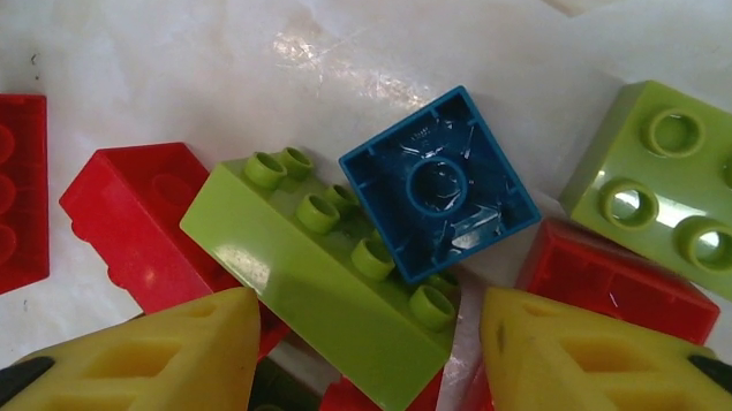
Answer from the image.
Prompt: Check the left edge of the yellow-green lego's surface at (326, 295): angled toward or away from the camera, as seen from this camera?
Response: Away from the camera.

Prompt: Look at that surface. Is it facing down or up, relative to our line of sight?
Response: Down.

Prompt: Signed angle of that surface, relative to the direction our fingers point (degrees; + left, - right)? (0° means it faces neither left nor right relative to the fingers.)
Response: 16

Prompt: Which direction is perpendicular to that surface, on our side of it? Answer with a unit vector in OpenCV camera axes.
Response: [-0.25, 0.17, -0.95]

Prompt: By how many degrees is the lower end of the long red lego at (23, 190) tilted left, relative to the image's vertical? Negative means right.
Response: -1

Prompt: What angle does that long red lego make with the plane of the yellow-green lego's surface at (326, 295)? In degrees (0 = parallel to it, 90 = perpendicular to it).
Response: 1°.

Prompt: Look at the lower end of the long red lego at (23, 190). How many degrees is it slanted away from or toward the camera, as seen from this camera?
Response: 9° away from the camera.

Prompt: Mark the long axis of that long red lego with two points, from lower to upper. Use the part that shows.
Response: (25, 289) and (22, 95)

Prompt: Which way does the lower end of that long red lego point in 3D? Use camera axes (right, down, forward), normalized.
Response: [-0.03, 0.98, 0.20]

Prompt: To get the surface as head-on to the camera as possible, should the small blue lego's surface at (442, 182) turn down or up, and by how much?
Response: Turn it 6° up.

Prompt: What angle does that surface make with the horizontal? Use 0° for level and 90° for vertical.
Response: 5°.

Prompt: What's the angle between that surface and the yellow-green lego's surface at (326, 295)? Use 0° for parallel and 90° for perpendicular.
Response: 3°.

